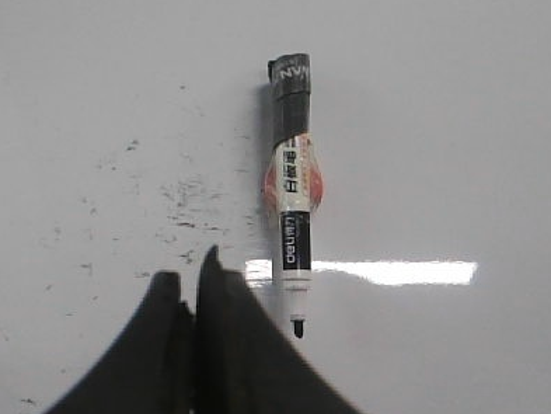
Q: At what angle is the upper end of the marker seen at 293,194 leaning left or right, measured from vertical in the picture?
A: 1° left
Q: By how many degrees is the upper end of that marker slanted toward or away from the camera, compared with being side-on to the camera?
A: 11° away
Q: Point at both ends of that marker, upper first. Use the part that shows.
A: 290,54 and 296,337
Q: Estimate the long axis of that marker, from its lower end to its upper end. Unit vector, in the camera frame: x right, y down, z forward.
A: x=-0.01, y=-0.99, z=0.16
